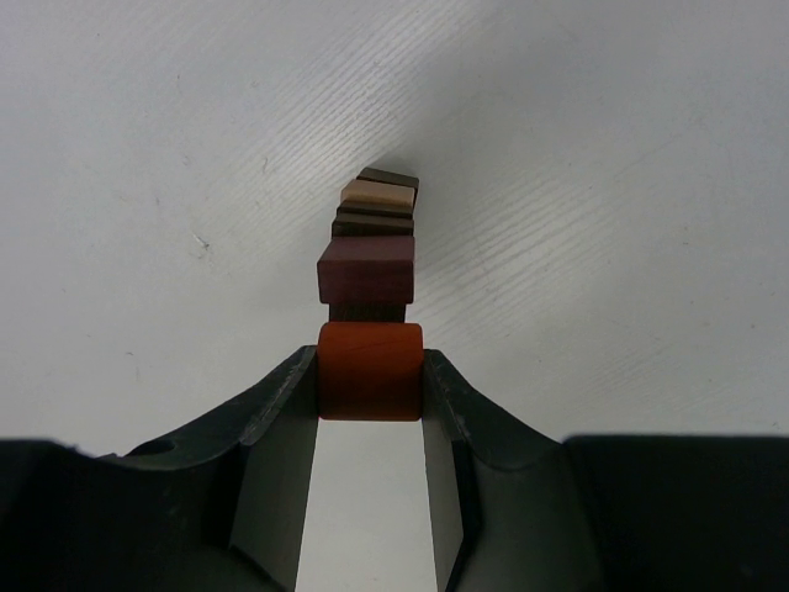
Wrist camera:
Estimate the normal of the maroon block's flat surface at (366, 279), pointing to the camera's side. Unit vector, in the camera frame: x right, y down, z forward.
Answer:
x=-0.09, y=0.32, z=-0.94
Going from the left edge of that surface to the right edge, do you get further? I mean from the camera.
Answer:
No
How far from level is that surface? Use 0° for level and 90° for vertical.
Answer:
4 degrees
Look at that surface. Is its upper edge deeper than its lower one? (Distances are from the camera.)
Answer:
No
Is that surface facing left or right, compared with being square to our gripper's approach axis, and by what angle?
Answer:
6 degrees left
